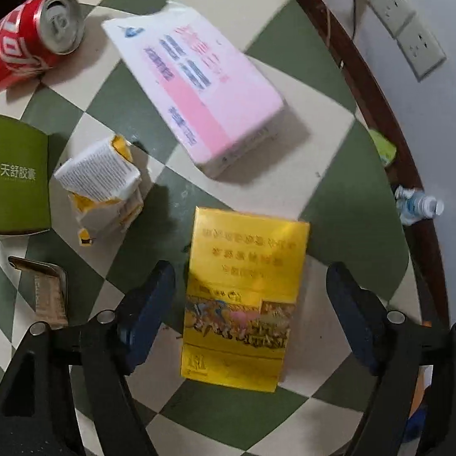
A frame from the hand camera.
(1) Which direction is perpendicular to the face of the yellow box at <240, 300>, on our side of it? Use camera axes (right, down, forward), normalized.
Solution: [-0.14, 0.05, -0.99]
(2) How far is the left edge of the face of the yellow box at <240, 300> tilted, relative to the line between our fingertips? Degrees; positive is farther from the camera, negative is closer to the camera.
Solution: 3
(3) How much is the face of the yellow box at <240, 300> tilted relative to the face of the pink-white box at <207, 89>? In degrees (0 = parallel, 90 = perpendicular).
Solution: 3 deg
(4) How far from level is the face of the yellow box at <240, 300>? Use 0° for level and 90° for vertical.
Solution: 2 deg
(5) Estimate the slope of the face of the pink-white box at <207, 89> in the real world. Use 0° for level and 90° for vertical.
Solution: 1 deg
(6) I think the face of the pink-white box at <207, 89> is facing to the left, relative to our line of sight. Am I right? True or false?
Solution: true
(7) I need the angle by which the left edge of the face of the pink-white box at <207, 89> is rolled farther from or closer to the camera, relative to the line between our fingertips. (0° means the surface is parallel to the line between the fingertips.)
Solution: 1 deg farther from the camera
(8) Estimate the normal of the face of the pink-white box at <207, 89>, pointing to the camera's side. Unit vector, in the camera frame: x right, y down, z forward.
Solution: [-0.10, 0.09, -0.99]
